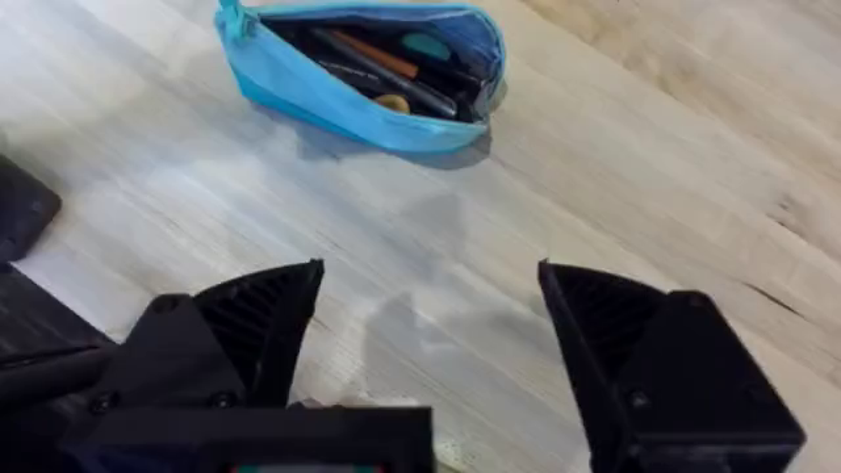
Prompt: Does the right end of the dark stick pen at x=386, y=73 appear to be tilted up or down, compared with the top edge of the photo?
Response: Down.

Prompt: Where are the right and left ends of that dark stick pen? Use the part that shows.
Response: x=456, y=114 and x=312, y=30

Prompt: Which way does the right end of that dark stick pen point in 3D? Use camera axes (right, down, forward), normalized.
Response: x=0.87, y=0.50, z=0.01

